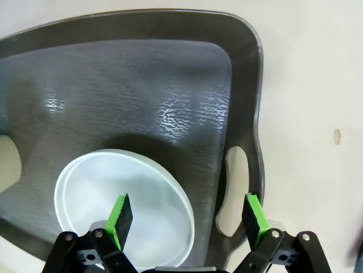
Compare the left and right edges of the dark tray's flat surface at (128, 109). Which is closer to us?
The right edge

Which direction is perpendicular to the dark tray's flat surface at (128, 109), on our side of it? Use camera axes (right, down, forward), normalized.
(-0.10, 0.18, -0.98)

